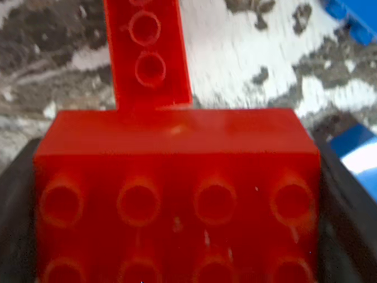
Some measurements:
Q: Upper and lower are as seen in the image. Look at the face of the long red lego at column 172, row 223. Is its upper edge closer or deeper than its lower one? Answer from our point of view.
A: Closer
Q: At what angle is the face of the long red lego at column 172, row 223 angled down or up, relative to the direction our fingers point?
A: Up by 22°
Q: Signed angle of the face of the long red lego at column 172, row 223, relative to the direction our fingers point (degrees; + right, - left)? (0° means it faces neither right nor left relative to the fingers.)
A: -2
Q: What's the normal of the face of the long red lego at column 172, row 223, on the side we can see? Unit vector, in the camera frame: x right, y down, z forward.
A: (0.02, 0.50, -0.87)
